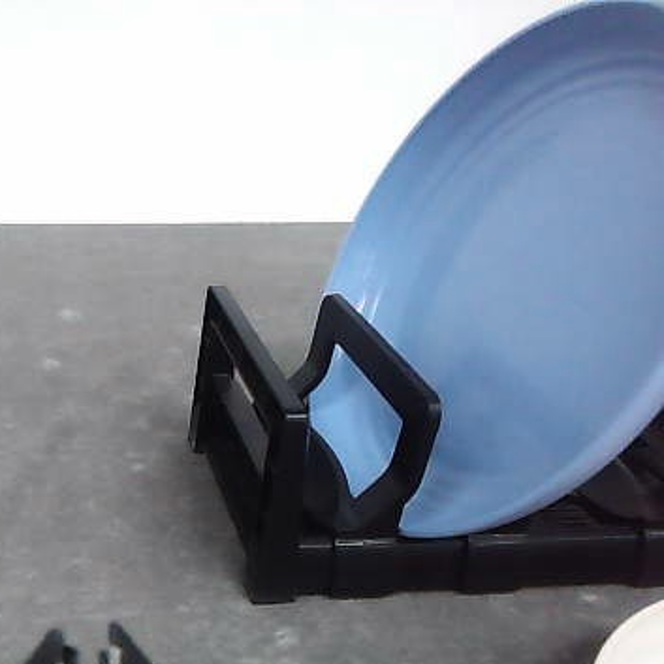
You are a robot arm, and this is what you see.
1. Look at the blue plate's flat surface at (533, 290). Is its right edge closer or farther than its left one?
Closer.
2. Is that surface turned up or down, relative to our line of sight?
Up.
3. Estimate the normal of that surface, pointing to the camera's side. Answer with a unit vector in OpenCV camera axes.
x=-0.85, y=-0.28, z=-0.45
